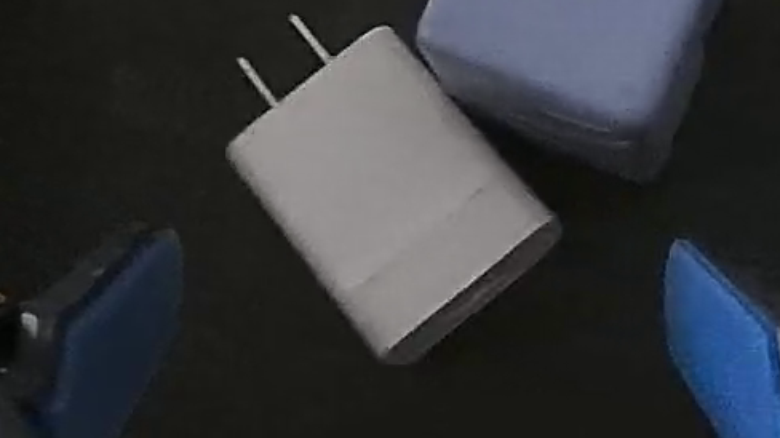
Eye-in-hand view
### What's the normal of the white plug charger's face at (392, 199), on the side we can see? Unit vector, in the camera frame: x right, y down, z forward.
[-0.24, -0.20, -0.95]

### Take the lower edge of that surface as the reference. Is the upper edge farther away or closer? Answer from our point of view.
Farther away

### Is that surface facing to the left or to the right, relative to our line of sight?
Left

